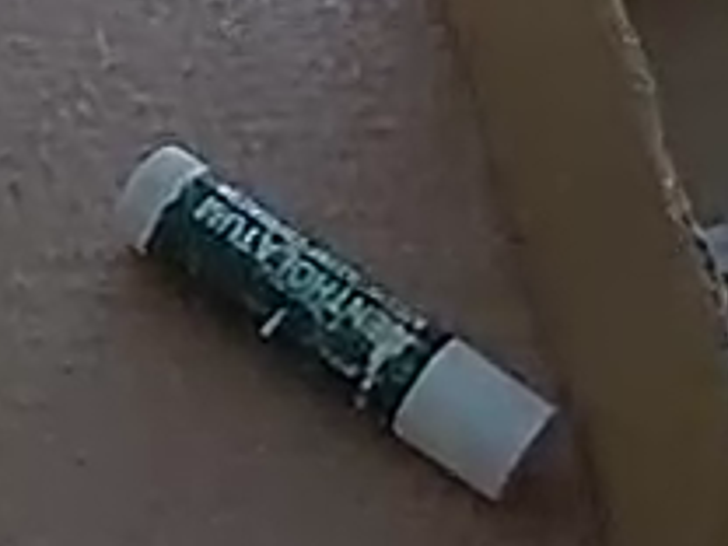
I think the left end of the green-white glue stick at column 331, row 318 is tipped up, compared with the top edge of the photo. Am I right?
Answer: yes
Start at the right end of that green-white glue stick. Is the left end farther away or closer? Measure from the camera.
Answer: farther away
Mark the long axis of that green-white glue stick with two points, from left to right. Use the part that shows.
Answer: column 126, row 177 and column 534, row 459
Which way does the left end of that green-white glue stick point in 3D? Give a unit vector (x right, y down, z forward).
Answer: (-0.81, -0.54, 0.23)
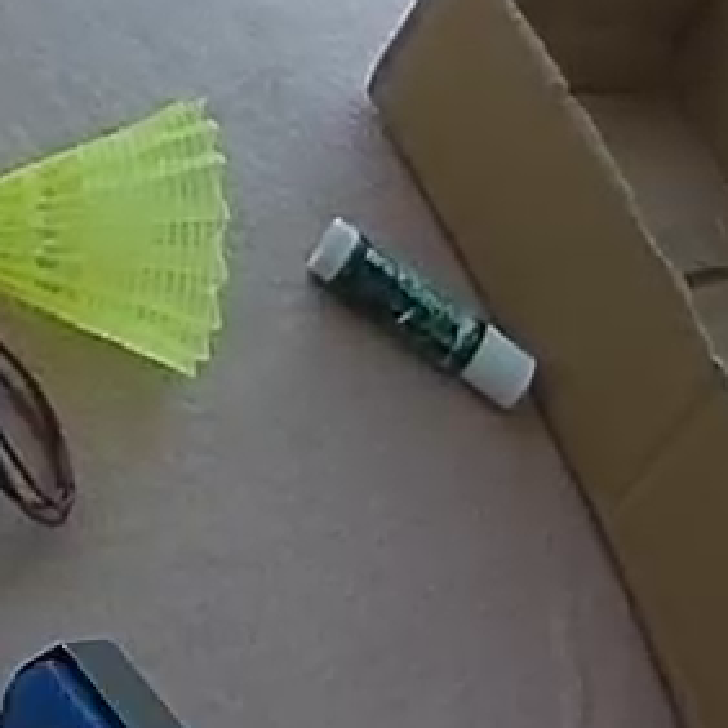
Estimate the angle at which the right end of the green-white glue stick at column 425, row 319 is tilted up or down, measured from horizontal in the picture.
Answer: 35° down
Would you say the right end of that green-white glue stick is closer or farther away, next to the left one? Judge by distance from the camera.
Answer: farther away
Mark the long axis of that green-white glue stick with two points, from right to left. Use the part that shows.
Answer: column 532, row 396 and column 316, row 245
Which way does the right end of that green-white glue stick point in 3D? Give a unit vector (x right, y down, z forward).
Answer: (0.83, 0.53, 0.18)
